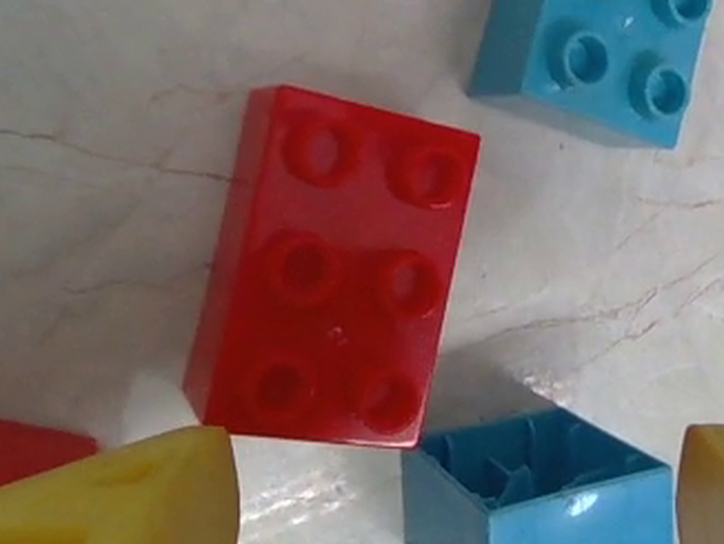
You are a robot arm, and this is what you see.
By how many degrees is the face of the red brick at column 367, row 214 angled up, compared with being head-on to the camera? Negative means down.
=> -4
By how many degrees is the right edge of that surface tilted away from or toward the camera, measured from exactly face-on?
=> Away from the camera by 18°.
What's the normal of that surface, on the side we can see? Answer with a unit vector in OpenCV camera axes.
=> x=0.31, y=0.13, z=-0.94
